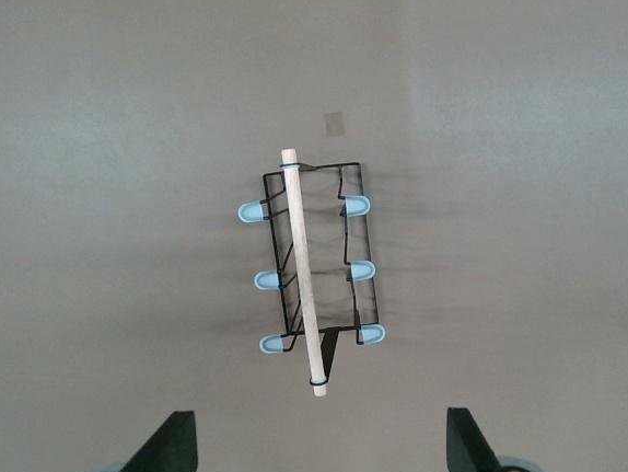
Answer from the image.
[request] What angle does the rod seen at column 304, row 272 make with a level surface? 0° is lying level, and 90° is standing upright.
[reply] 5°
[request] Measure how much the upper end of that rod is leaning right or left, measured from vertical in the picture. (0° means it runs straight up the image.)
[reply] left by 7°
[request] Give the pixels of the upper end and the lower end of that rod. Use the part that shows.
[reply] column 288, row 149 and column 320, row 396
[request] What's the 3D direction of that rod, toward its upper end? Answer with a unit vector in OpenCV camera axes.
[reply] x=-0.12, y=-0.99, z=-0.03
